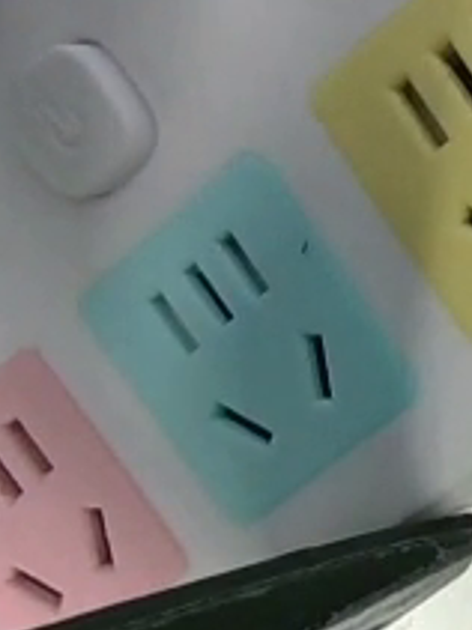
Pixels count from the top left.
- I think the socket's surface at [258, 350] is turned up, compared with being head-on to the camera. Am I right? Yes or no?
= No.
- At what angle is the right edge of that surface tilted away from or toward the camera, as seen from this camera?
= 39 deg toward.
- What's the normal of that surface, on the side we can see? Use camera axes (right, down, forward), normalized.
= (-0.63, 0.18, -0.76)
